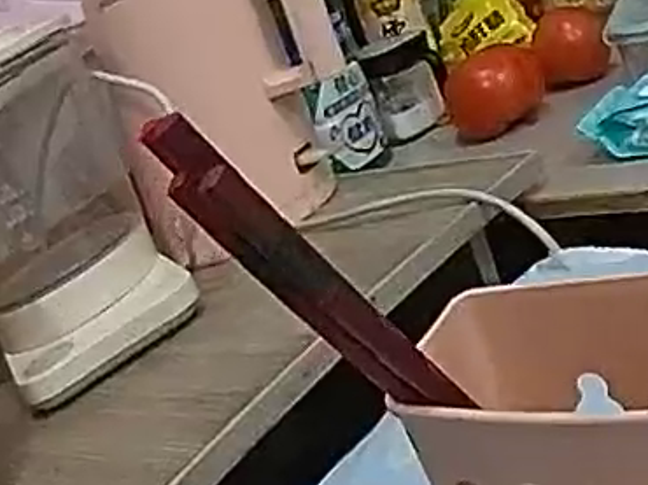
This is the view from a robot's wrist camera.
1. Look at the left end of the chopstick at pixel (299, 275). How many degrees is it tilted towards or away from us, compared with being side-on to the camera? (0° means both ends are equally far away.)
22° towards us
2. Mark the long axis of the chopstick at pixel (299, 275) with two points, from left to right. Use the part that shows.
(148, 123) and (458, 424)
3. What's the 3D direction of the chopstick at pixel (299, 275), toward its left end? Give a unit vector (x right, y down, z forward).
x=-0.67, y=-0.65, z=-0.35
